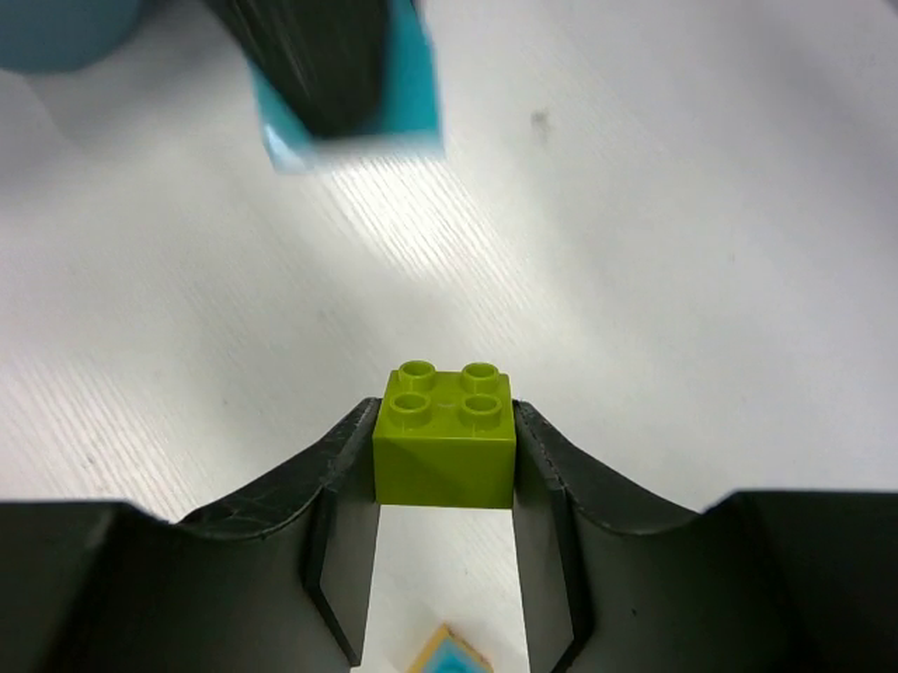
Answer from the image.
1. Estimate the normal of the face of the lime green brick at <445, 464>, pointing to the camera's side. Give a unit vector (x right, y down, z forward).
[-0.04, 0.41, -0.91]
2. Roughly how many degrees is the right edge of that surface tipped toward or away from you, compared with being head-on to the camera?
3° toward
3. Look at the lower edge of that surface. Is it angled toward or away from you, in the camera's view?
away
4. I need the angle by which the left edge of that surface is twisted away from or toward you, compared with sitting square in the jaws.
2° away
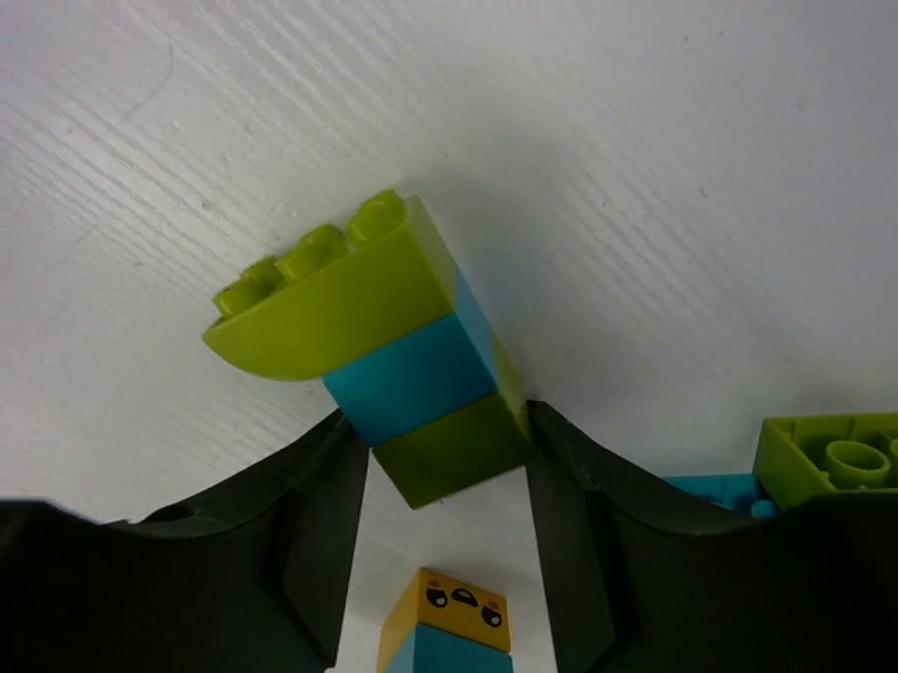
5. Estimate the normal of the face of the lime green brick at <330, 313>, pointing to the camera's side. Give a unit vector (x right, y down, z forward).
[0.06, 0.50, -0.86]
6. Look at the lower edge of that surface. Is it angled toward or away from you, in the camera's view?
away
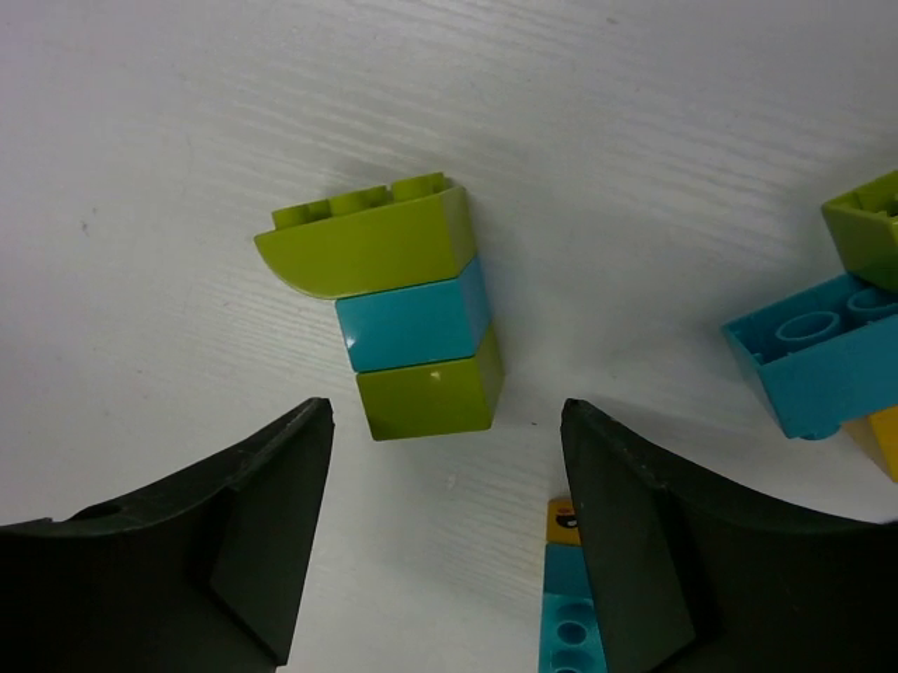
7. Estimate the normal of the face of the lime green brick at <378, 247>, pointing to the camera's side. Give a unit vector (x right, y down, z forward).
[-0.15, 0.33, -0.93]
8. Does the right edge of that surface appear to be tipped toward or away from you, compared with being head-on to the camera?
toward
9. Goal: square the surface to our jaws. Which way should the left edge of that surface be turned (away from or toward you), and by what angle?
turn it 8° toward me
